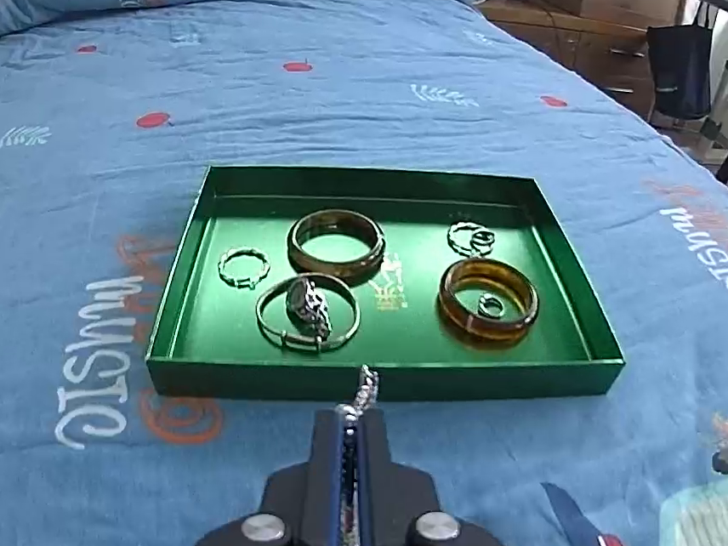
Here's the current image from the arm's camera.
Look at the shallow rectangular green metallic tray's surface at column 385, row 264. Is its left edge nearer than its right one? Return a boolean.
true
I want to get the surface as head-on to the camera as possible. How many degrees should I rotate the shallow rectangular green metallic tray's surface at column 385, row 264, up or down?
turn it down by 49 degrees
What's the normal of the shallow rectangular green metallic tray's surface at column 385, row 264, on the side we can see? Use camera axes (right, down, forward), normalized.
x=0.08, y=-0.74, z=-0.67
